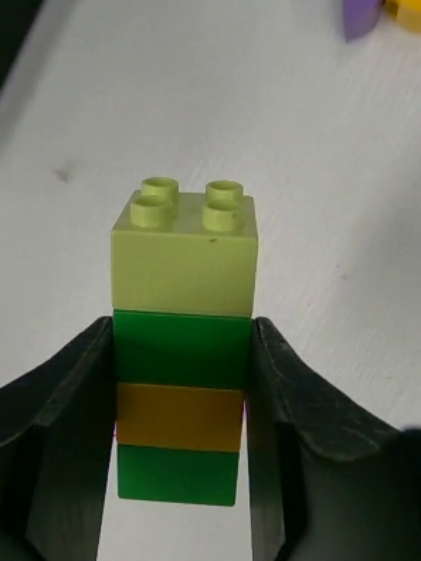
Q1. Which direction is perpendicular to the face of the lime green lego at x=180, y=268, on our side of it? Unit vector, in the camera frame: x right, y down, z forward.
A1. [-0.02, 0.46, -0.89]

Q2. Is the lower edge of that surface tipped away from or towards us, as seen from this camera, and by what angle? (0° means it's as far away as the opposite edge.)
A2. Away from us by 26°

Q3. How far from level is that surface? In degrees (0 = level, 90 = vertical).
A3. 26°

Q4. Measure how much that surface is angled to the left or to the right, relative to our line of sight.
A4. To the left by 4°

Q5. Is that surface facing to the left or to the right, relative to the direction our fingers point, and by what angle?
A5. To the left by 2°

